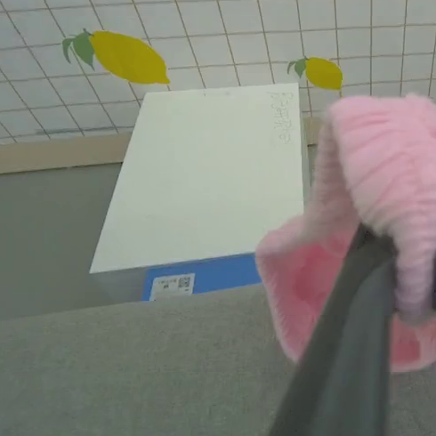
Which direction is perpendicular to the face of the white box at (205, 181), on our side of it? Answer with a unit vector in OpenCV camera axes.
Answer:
x=-0.24, y=-0.56, z=-0.79
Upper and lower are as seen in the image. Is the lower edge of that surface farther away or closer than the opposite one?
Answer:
closer
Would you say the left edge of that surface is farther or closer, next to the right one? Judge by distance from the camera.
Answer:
farther
